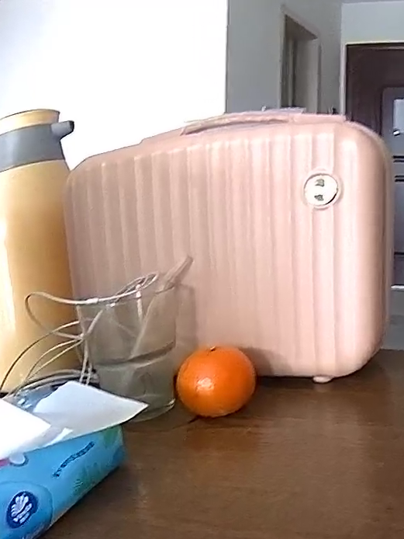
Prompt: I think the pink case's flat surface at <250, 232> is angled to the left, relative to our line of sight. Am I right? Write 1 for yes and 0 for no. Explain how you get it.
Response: Normal (right, down, forward): [-0.38, 0.18, -0.91]
Result: 1

